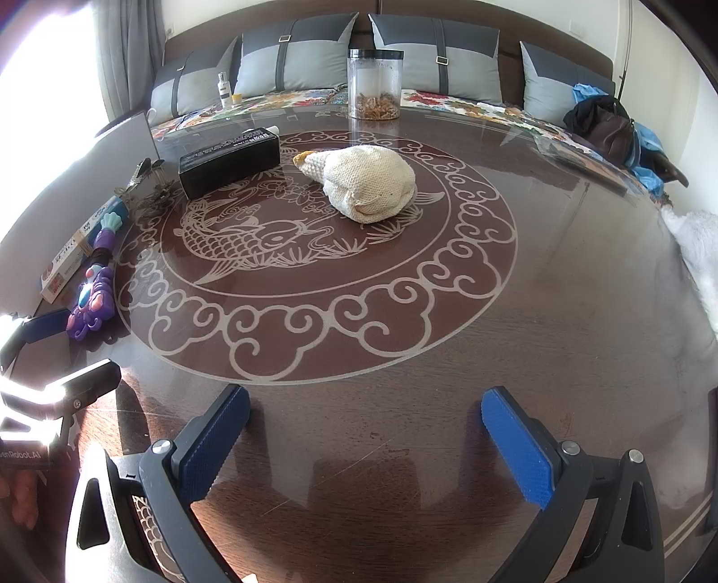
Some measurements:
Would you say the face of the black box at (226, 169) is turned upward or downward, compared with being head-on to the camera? Down
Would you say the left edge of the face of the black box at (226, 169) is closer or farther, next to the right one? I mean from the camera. Closer
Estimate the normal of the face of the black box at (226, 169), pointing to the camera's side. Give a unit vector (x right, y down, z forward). x=0.53, y=0.66, z=-0.53
